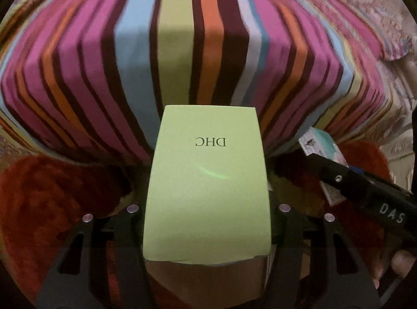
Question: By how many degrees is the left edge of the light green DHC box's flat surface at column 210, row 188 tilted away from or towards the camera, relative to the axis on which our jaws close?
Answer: 0 deg

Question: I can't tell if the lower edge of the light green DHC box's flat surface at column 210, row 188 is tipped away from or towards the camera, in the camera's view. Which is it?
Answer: towards

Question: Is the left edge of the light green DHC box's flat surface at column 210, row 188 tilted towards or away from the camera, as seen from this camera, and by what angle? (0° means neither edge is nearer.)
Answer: towards by 2 deg

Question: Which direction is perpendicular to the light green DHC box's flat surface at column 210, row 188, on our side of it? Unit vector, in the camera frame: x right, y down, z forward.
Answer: (0.02, -0.43, -0.90)

